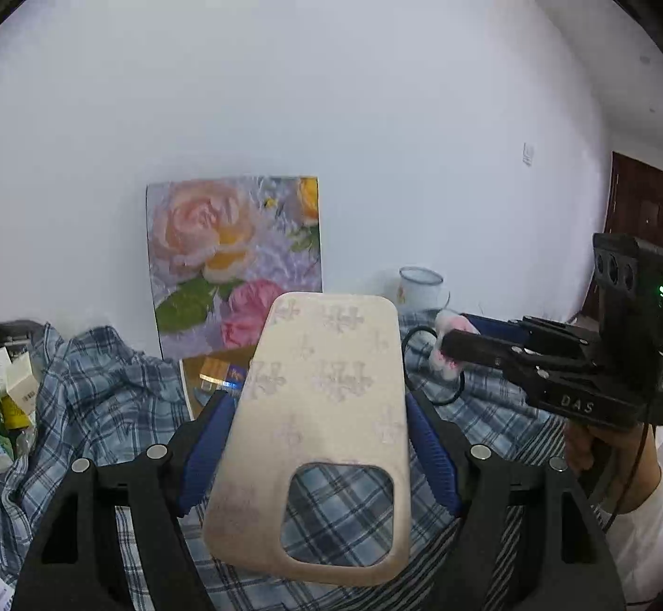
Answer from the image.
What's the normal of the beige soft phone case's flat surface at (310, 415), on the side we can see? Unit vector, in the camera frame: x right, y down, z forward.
[0.02, -0.75, -0.66]

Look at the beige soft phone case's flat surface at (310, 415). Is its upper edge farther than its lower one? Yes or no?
Yes

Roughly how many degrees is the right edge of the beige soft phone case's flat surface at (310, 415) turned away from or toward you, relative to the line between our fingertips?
Toward by 1°

